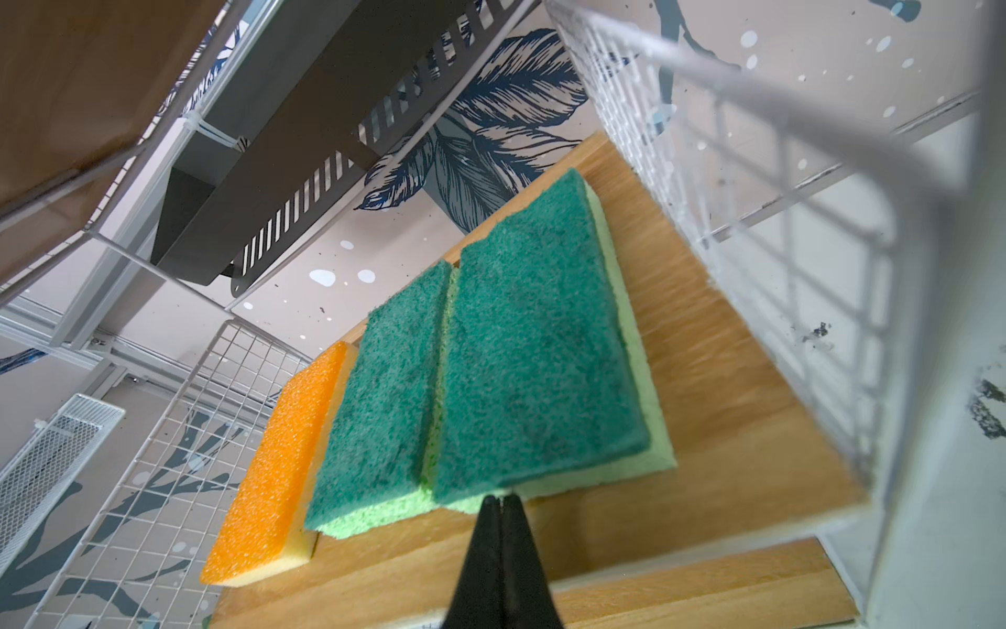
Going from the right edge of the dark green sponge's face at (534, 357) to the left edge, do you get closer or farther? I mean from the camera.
Farther.
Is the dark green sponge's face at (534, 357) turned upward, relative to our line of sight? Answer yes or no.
Yes.
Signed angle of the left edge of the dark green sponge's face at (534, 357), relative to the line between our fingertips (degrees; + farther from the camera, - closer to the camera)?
36
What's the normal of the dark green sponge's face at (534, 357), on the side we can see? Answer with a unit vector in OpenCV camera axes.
x=-0.58, y=-0.53, z=-0.62
